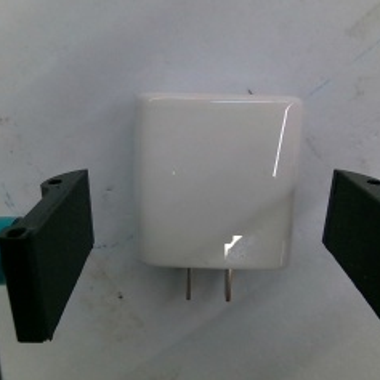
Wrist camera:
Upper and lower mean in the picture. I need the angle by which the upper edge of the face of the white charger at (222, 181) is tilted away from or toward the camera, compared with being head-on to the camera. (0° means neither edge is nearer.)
toward the camera by 6 degrees
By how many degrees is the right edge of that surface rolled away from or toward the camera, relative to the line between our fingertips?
toward the camera by 2 degrees
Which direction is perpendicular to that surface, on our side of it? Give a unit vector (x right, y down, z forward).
x=-0.01, y=0.13, z=-0.99
